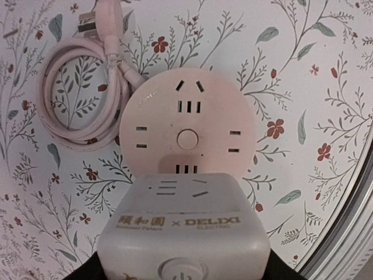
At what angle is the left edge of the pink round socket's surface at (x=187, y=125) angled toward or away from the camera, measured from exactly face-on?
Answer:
1° away from the camera
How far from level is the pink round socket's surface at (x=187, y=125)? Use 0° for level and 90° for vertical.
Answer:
0°
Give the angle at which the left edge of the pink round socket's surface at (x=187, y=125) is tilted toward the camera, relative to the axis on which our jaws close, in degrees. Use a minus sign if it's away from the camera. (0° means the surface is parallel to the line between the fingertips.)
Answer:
-2
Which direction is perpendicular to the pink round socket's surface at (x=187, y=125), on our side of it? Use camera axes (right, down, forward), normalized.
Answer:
(-0.03, 0.19, -0.98)
